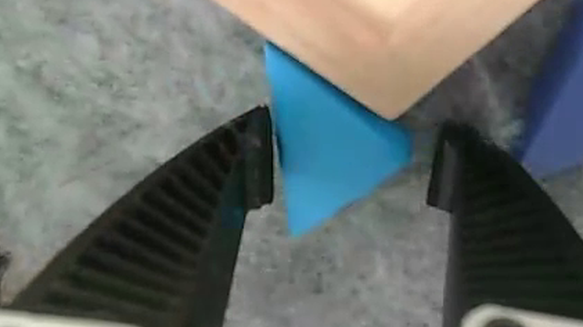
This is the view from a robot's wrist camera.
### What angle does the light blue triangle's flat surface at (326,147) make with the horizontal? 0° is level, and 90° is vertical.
3 degrees

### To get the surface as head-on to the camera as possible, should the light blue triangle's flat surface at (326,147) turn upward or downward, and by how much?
turn it up by 42 degrees

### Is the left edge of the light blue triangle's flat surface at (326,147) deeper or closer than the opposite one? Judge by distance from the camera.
deeper

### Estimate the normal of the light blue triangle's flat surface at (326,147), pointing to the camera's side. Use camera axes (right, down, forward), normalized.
(-0.17, 0.68, -0.72)

